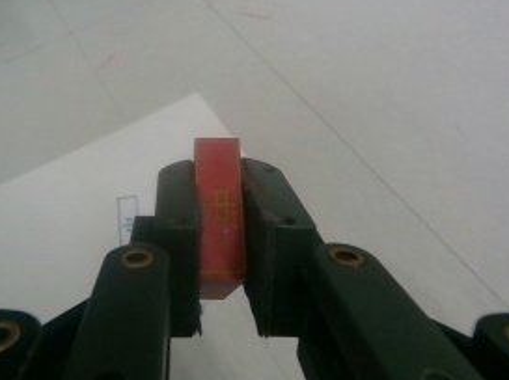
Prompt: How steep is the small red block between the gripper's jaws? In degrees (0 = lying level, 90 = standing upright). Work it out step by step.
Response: Ends: upper [214, 137]; lower [227, 298]
Axis, lower to upper (right, down, forward): [-0.11, -0.91, 0.40]
Up: [0.06, -0.48, -0.87]
Result: 5°

